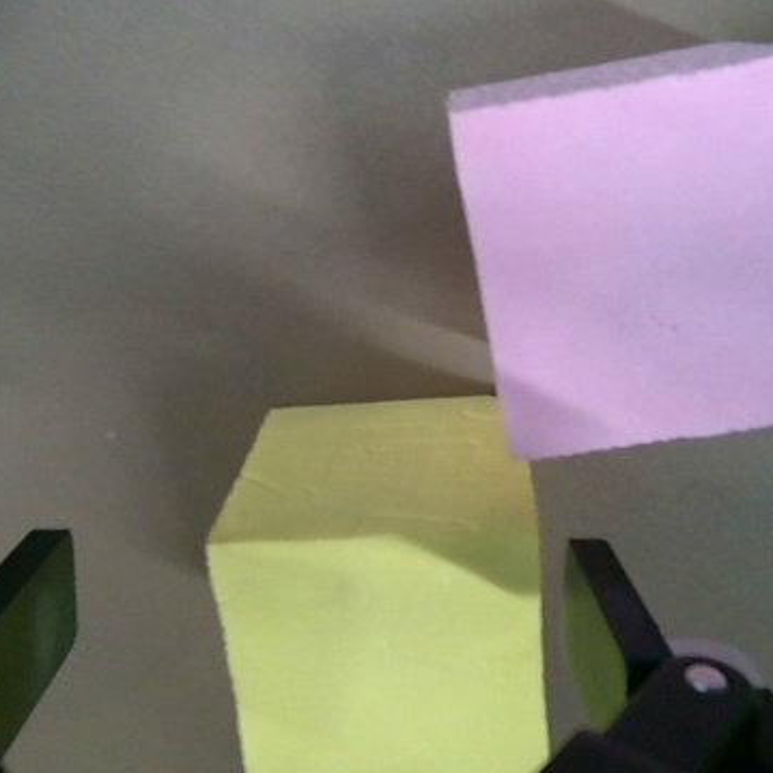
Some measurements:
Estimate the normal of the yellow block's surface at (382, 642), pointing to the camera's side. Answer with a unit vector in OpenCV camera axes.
[-0.10, 0.39, -0.92]
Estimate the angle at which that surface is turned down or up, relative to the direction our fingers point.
10 deg down
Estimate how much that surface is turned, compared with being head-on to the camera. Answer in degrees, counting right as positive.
-7
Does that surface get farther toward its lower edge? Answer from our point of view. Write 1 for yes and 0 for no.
1
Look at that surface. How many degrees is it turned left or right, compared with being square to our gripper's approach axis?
7 deg left
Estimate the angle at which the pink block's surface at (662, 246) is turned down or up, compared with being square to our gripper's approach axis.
11 deg down
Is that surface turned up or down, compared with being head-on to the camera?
Down
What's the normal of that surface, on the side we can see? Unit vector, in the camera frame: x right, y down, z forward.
[-0.08, 0.41, -0.91]
